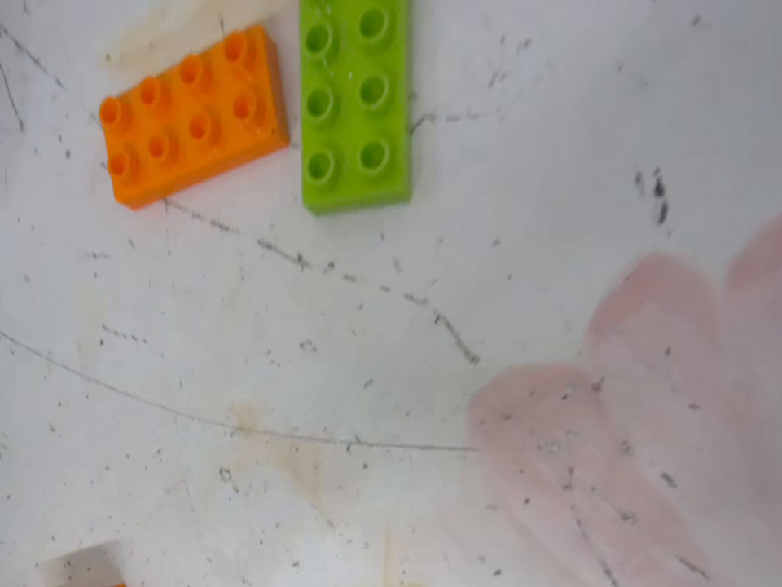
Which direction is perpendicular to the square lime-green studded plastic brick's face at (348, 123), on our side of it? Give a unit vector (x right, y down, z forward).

(-0.24, -0.15, -0.96)

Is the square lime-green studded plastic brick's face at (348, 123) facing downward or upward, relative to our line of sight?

up

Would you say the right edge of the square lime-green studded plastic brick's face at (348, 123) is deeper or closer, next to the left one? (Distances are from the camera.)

closer

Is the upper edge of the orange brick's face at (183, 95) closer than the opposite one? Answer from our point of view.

nope

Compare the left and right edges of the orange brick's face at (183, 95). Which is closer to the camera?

right

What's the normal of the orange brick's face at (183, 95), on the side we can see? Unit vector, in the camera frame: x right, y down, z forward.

(-0.26, -0.07, -0.96)

